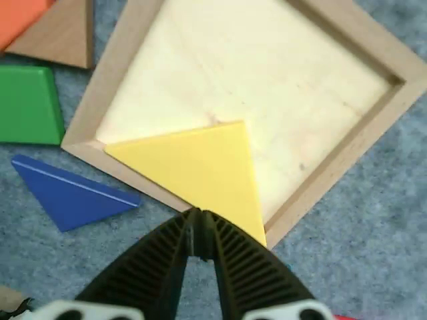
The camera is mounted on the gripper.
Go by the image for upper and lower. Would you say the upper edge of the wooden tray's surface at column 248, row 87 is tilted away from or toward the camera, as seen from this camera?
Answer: toward
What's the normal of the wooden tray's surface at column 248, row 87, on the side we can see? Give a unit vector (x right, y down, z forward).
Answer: [-0.02, 0.42, -0.91]
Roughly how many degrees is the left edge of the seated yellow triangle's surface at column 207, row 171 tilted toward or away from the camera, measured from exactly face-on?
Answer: away by 3 degrees
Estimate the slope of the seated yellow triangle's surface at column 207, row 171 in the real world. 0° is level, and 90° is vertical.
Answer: 1 degree
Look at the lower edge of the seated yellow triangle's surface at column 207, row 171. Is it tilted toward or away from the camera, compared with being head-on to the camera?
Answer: away
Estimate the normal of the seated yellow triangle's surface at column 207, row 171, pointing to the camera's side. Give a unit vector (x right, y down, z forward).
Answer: [-0.03, 0.43, -0.90]
